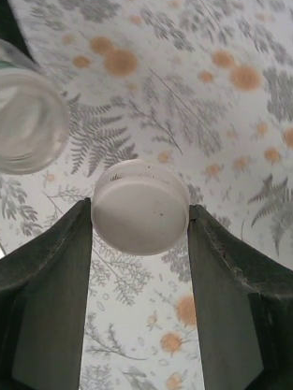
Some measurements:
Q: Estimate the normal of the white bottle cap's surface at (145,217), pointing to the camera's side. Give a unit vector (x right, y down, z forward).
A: (-0.04, 0.49, -0.87)
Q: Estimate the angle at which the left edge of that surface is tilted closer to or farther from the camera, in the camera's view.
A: 3° farther
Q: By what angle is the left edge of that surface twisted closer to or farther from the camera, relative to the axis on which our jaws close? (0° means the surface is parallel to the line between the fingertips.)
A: 2° farther
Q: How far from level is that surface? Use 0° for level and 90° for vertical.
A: 46°
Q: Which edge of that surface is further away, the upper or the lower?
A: Lower
